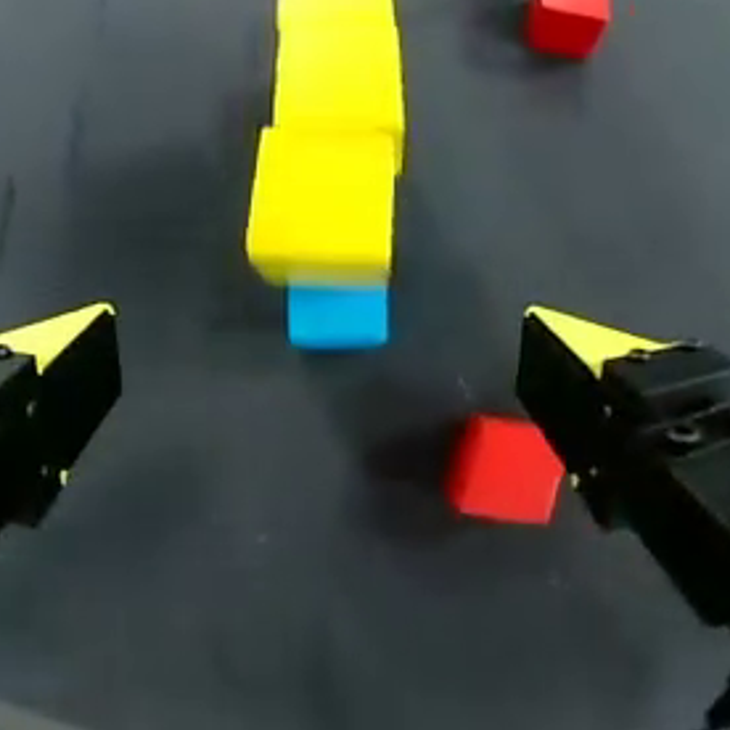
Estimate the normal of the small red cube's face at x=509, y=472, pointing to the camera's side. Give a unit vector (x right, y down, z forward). (-0.04, -0.03, -1.00)
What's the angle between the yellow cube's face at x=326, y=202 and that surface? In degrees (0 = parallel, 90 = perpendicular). 4°
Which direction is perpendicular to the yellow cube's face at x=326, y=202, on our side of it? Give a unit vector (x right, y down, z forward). (0.02, 0.00, -1.00)
